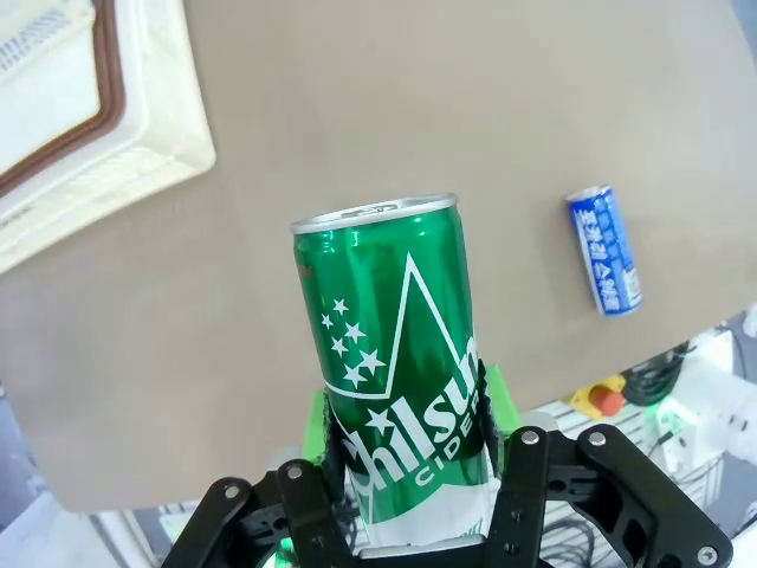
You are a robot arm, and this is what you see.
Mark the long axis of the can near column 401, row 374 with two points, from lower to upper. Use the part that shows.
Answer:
column 426, row 544 and column 374, row 203
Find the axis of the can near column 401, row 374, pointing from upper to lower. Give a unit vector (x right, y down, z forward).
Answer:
(0.15, 0.96, 0.22)
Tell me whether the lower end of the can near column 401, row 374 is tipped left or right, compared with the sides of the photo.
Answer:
right
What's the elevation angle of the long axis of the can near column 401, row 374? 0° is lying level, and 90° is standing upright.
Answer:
6°
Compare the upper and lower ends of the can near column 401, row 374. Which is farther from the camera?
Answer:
lower
